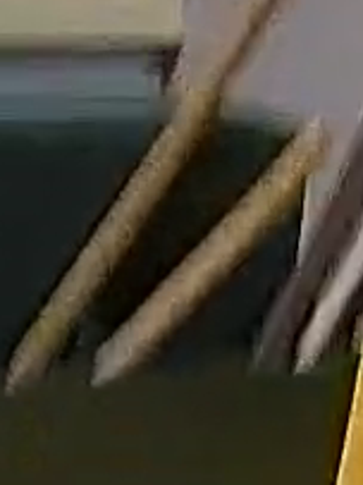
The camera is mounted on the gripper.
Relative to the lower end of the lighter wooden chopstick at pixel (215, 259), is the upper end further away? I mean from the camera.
no

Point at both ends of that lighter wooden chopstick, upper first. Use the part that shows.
(329, 133) and (99, 385)

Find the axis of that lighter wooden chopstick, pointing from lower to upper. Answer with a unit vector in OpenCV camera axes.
x=0.67, y=-0.73, z=-0.17

